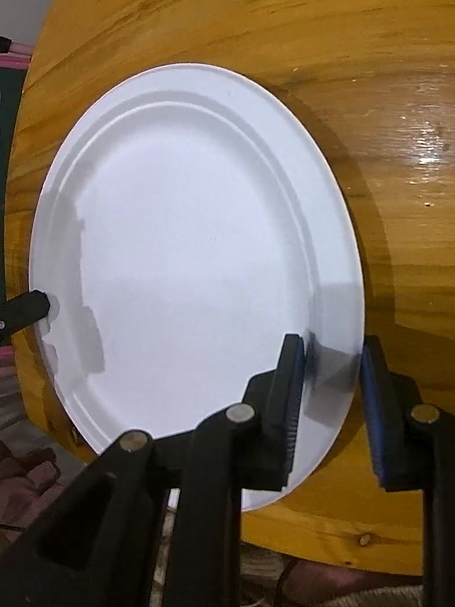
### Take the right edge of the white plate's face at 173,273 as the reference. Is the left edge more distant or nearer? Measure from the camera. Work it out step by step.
Normal (right, down, forward): [-0.55, 0.17, -0.82]
Result: more distant

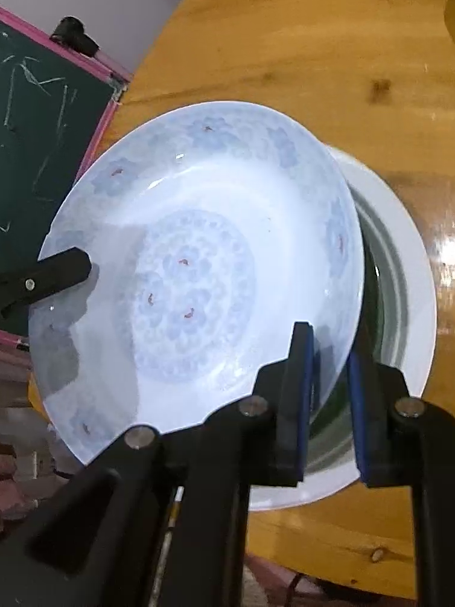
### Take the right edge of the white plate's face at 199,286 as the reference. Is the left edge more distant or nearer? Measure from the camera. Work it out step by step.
Normal (right, down, forward): [-0.50, -0.15, -0.85]
Result: more distant

